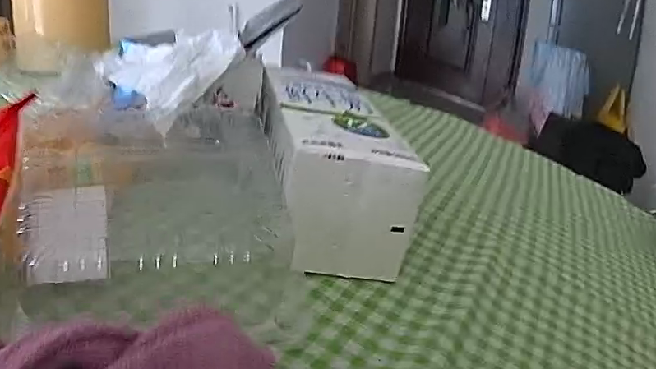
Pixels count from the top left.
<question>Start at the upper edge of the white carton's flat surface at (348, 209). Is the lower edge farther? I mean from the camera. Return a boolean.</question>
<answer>True</answer>
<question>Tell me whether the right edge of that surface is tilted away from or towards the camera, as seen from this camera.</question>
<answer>Away</answer>
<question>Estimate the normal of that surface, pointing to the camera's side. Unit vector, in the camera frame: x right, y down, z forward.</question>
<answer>(0.19, 0.36, -0.91)</answer>
